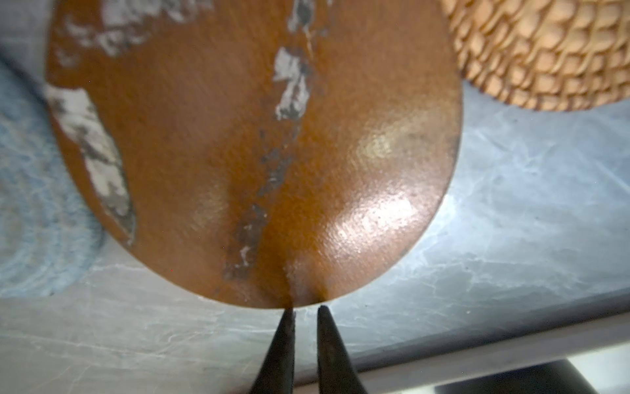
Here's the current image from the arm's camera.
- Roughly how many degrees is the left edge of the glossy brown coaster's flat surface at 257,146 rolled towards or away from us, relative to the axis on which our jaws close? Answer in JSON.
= {"direction": "towards", "degrees": 3}
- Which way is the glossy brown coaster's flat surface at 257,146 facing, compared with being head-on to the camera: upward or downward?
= Down.
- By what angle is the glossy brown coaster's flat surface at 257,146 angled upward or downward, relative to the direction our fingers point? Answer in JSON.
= {"direction": "none", "degrees": 0}
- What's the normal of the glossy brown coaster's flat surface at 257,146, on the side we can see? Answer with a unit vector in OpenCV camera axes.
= x=0.08, y=0.47, z=-0.88
